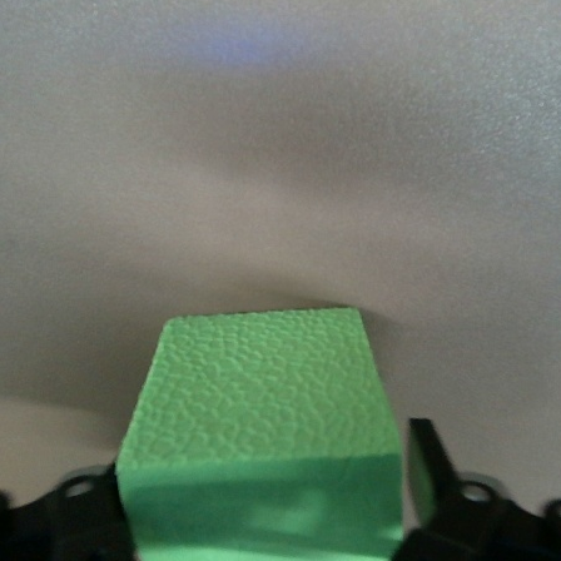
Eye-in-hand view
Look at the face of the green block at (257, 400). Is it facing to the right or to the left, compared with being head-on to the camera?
to the left
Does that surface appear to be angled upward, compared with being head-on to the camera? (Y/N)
Y
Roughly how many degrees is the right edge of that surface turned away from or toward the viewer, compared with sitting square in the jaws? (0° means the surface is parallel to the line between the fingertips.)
toward the viewer by 1°
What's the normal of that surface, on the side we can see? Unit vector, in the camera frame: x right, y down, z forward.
x=-0.07, y=-0.89, z=-0.45
